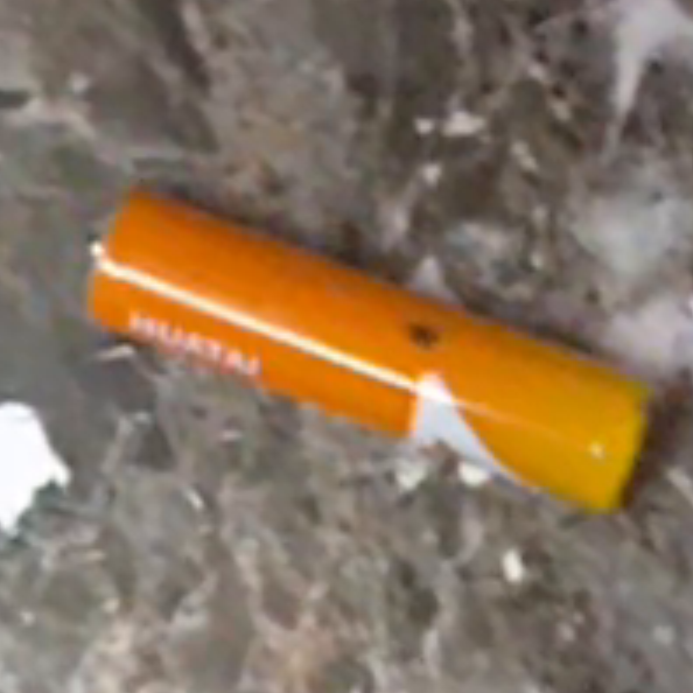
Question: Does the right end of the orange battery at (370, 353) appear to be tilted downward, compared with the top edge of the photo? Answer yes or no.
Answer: Yes

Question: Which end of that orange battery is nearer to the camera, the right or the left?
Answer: Right

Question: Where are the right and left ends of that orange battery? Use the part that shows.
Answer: (640, 455) and (97, 250)

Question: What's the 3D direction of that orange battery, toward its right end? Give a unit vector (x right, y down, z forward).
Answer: [0.93, 0.33, -0.17]

